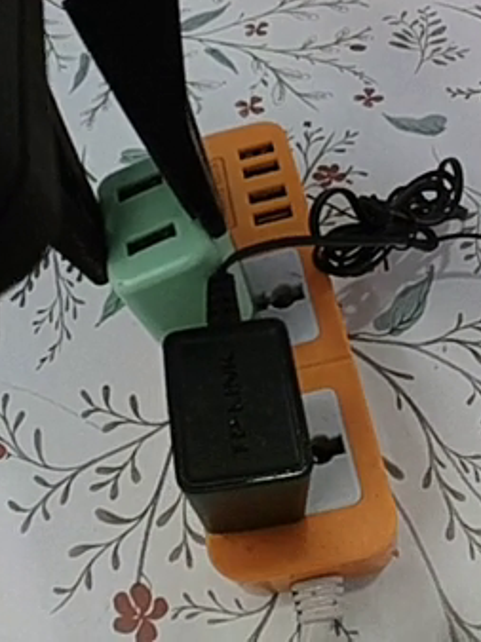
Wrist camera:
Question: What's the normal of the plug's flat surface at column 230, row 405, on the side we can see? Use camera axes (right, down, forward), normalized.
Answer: x=-0.13, y=-0.46, z=-0.88

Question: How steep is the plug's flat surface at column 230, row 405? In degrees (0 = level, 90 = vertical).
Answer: 3°

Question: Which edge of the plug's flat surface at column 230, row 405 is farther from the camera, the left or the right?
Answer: the left edge

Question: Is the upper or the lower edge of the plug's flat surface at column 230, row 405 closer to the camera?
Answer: the lower edge

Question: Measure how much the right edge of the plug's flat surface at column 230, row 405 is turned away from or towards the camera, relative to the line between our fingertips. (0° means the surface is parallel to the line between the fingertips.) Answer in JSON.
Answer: {"direction": "towards", "degrees": 6}

